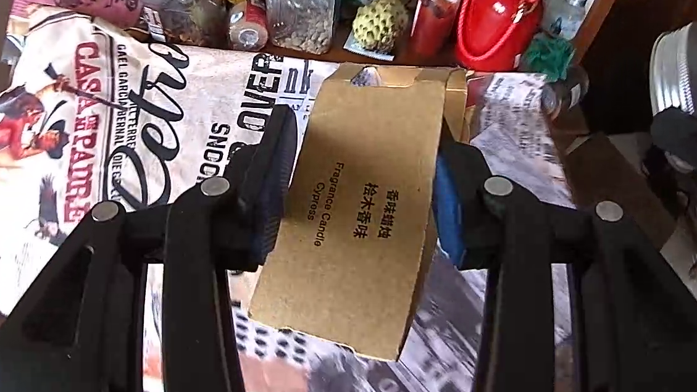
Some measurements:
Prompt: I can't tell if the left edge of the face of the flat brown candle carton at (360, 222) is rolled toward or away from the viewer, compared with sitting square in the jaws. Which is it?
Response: away from the viewer

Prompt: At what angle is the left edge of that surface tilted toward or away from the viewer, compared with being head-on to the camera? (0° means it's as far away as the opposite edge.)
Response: 9 degrees away from the viewer

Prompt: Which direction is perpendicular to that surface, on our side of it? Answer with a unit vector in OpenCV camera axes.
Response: (-0.19, -0.14, -0.97)

